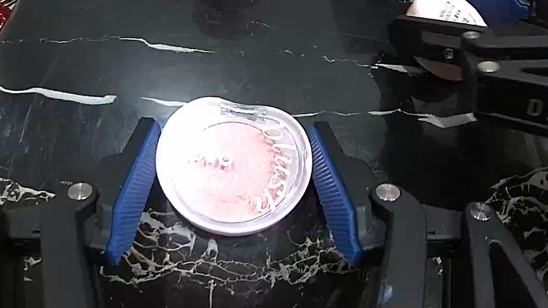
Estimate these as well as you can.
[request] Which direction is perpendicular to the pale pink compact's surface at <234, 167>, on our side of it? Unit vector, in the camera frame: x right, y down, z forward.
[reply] (0.11, -0.32, -0.94)
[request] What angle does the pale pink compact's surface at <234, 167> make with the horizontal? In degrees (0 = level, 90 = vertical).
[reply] 2°
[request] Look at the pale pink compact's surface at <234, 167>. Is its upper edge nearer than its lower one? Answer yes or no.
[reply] No
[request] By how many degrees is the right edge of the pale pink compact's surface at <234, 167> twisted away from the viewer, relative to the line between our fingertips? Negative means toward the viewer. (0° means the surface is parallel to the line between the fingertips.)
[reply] -1
